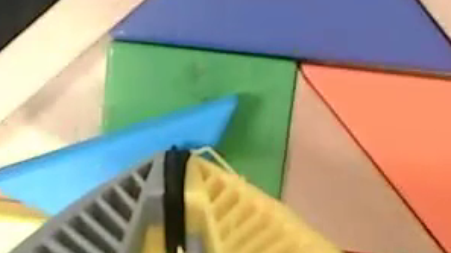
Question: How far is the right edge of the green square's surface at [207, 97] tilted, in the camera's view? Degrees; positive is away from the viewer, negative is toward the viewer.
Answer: -2

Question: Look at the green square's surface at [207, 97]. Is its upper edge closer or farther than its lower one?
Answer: closer

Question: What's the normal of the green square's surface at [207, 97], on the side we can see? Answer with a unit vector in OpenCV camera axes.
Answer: x=-0.01, y=0.30, z=-0.95

